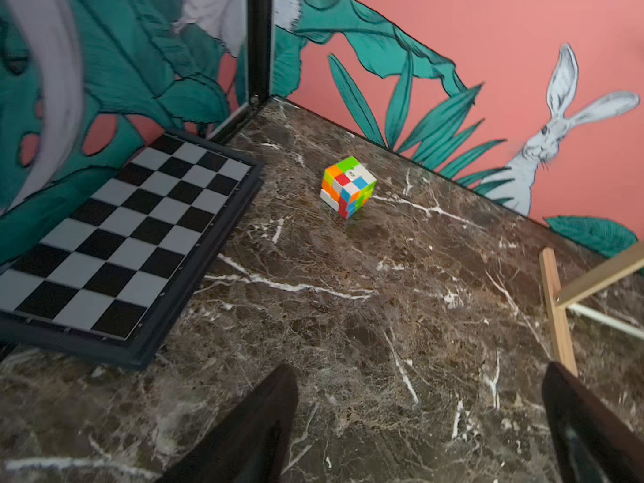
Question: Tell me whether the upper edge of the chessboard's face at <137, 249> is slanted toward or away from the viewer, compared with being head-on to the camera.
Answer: Away

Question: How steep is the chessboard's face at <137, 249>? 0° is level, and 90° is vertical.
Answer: 0 degrees

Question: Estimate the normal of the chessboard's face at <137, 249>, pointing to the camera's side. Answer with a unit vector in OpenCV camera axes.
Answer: x=0.15, y=-0.52, z=-0.84

